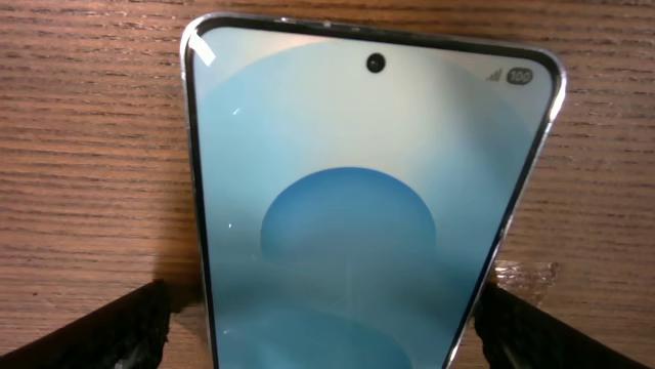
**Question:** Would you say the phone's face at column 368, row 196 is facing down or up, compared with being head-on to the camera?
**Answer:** Down.

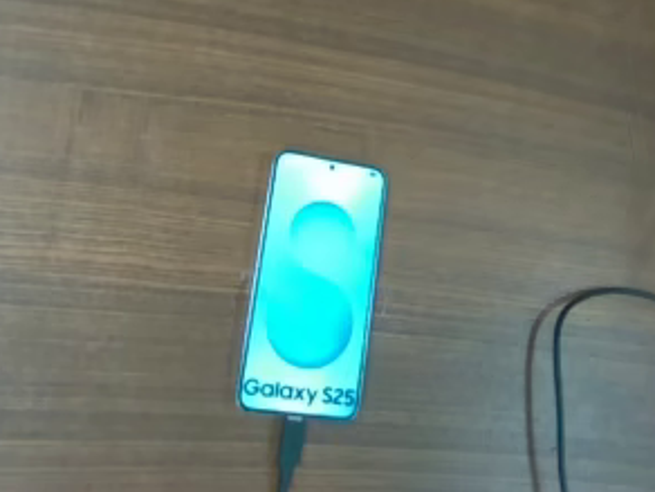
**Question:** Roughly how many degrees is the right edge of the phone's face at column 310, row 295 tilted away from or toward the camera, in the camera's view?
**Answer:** 15 degrees away from the camera.

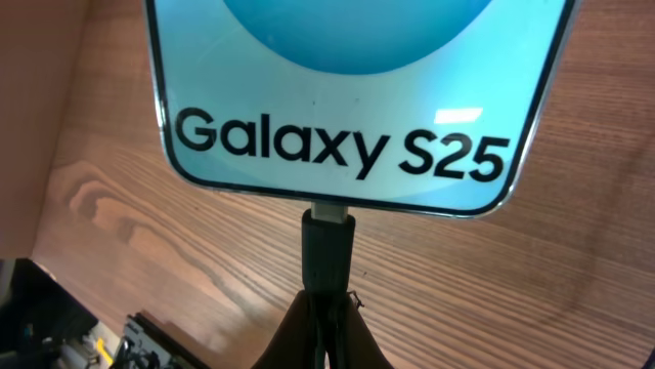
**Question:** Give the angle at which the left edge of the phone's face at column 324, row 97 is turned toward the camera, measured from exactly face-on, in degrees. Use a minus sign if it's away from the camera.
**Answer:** -5

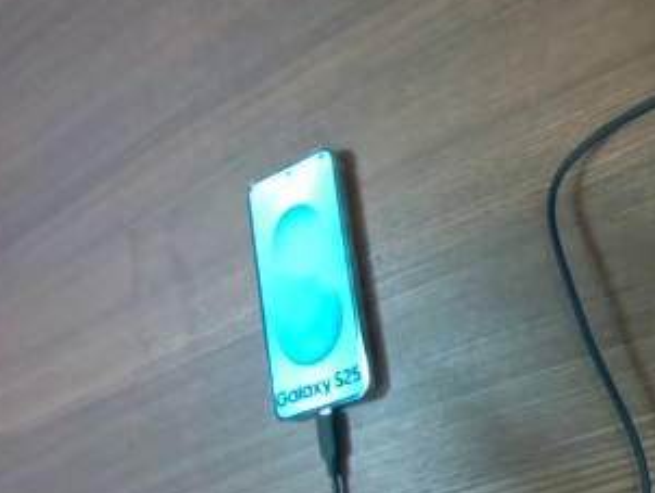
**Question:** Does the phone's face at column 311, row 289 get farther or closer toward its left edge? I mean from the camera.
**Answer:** Farther.

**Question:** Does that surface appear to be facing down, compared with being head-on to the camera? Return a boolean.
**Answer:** False

